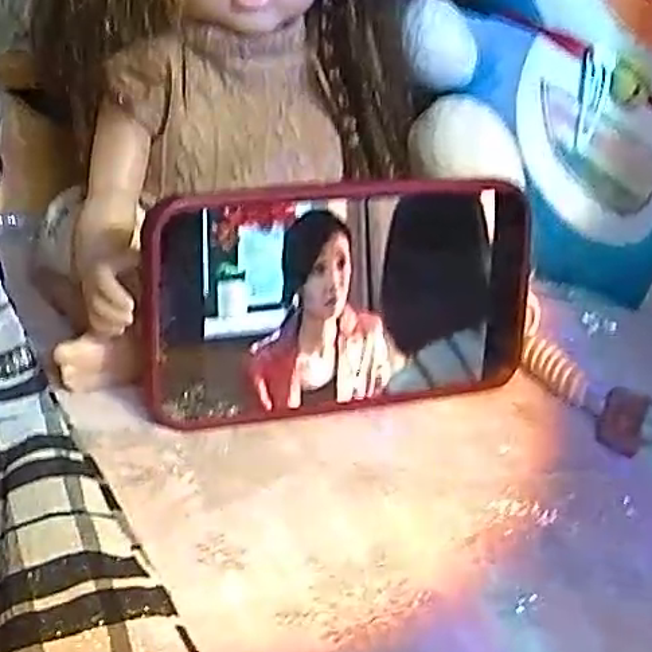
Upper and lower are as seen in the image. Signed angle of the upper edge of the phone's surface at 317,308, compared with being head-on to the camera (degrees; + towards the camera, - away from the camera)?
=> 18
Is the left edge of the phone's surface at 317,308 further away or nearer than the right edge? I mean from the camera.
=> nearer
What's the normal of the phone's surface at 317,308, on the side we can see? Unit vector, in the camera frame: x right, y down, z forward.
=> (0.46, 0.29, -0.84)
